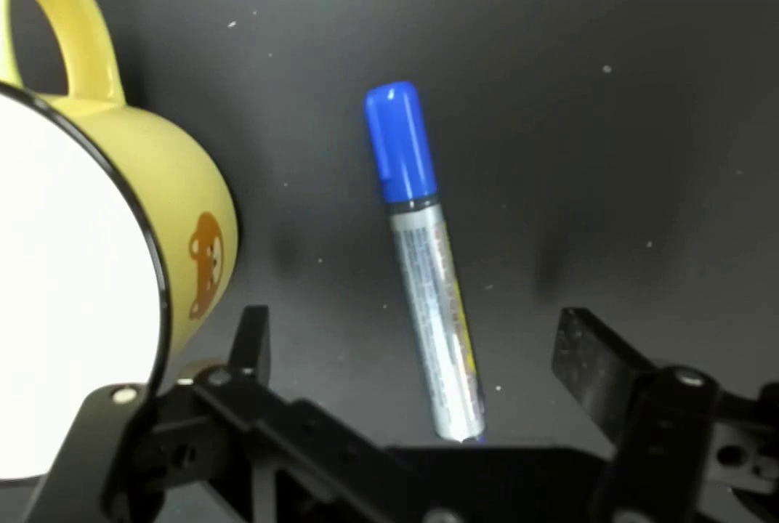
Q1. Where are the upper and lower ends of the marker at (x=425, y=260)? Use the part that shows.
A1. (x=386, y=85) and (x=465, y=440)

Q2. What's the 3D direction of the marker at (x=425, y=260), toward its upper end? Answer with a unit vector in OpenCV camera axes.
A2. x=-0.22, y=-0.93, z=-0.28

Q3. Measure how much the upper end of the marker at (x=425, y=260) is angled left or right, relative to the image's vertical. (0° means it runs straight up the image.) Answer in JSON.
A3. {"direction": "left", "degrees": 13}

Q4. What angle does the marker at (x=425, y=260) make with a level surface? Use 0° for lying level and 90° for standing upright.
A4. 1°

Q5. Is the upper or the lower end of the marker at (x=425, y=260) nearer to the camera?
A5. The upper end

